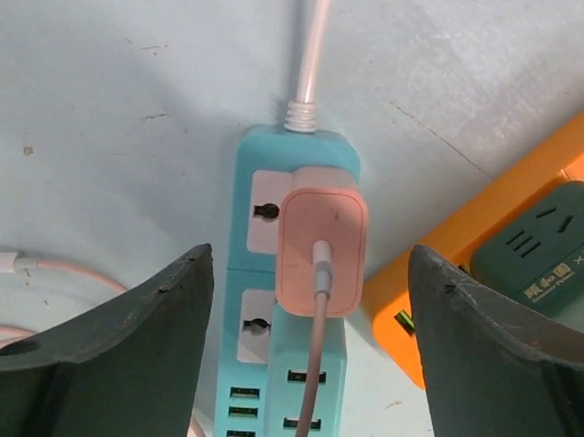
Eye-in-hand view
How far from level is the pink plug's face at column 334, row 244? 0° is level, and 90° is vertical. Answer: 6 degrees
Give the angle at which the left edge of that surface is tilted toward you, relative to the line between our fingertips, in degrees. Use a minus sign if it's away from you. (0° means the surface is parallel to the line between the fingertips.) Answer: -1
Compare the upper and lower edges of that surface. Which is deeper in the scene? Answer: lower
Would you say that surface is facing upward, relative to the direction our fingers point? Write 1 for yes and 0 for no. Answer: 1
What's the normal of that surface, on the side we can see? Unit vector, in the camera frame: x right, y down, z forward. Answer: (-0.06, 0.21, -0.98)
